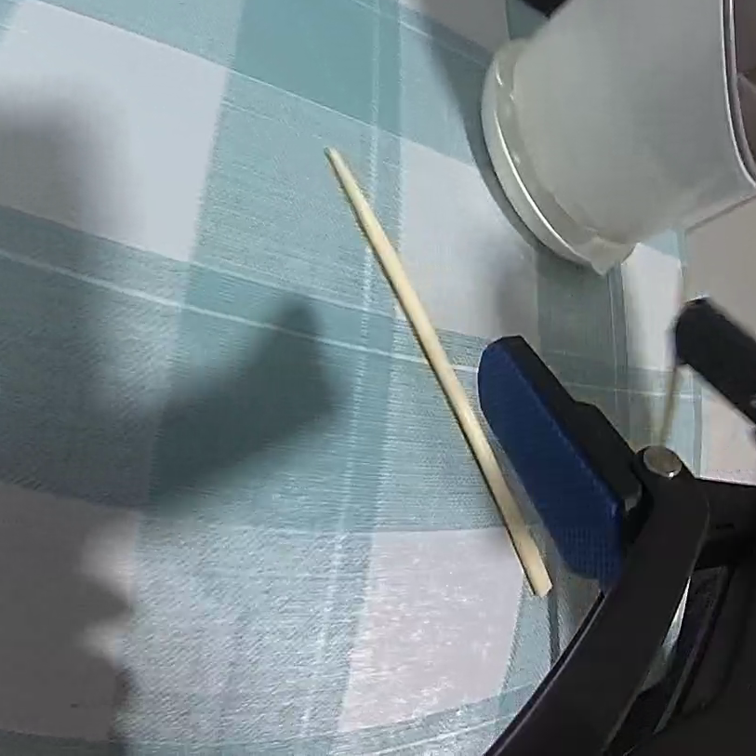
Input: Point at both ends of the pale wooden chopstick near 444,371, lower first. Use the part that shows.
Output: 544,594 and 328,148
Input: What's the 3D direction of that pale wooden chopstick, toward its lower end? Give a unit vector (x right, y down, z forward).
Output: x=0.45, y=0.87, z=0.22
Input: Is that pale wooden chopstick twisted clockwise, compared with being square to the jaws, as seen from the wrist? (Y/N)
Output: N
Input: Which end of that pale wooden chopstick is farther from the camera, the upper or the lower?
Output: The lower end.
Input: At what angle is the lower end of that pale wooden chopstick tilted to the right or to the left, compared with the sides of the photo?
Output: 26 deg to the right.
